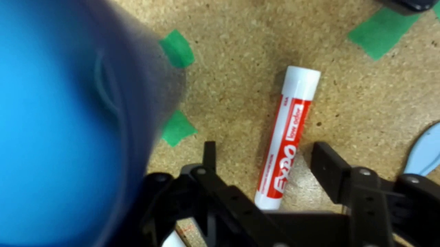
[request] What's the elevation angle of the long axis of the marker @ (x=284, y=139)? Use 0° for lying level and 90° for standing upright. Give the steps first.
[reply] Ends: lower (x=265, y=211); upper (x=304, y=68)
Axis, upper to lower (right, down, forward): [-0.18, 0.95, 0.27]
Up: [-0.07, 0.24, -0.97]
Result: 1°
